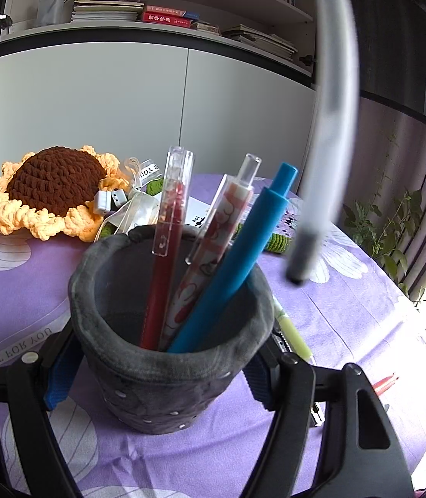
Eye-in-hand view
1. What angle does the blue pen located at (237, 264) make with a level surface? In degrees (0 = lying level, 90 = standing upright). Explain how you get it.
Ends: upper (290, 165); lower (174, 357)
Axis, lower to upper (right, down, forward): x=0.47, y=-0.84, z=-0.27
Up: x=0.20, y=-0.80, z=-0.56
Result: 67°
